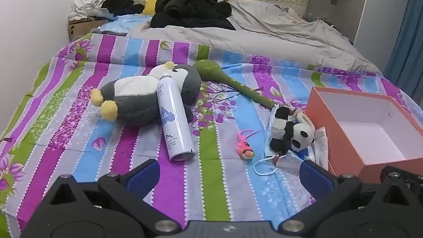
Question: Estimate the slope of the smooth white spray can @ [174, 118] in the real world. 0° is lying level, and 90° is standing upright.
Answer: 21 deg

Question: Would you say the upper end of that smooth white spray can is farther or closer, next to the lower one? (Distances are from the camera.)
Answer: farther

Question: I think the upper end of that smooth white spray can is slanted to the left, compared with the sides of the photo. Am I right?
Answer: yes

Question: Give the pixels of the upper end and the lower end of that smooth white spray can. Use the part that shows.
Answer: [165, 74] and [184, 162]

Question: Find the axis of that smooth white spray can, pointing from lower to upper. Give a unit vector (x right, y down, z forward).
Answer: [-0.27, -0.85, 0.45]

